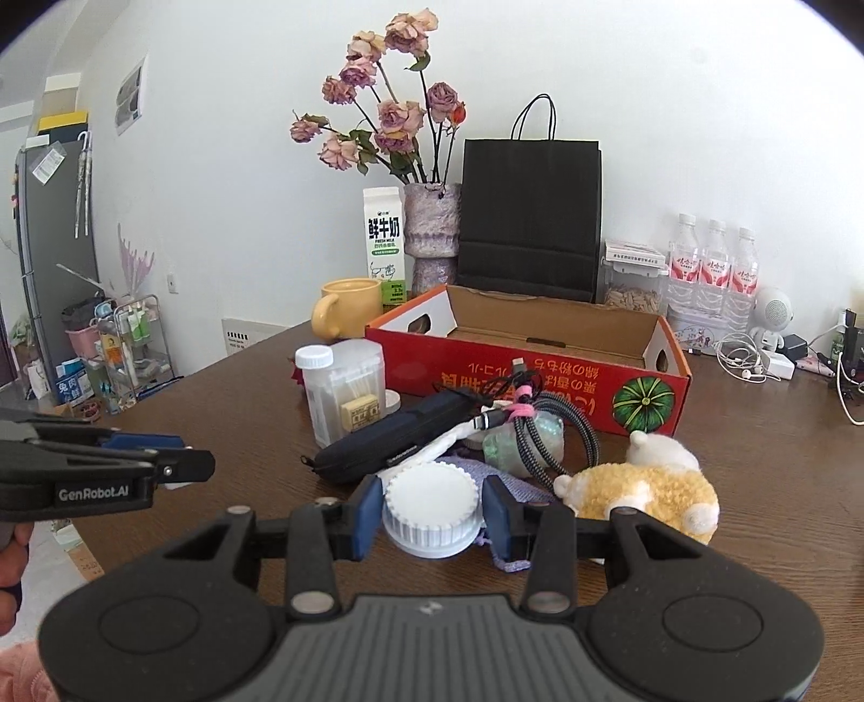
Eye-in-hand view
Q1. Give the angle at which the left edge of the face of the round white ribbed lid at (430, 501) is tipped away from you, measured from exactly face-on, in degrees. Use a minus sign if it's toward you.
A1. 2

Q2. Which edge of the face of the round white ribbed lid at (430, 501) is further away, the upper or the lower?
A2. The upper edge

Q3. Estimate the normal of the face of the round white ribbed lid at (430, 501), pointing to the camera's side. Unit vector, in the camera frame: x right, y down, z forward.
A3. [-0.02, -0.91, -0.41]

